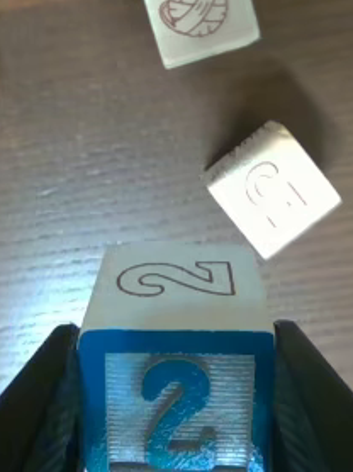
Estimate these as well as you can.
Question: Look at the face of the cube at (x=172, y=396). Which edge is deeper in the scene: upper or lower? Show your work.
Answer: Normal (right, down, forward): [-0.01, 0.19, -0.98]
Result: the lower edge

